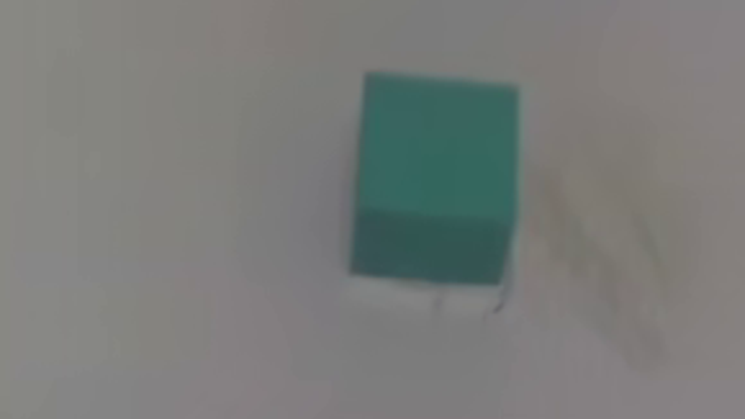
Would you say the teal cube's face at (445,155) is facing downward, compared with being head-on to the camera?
No
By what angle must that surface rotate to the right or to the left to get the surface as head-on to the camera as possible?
Turn it to the left by 7°
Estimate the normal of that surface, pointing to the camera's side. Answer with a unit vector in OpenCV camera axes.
[0.07, -0.45, -0.89]
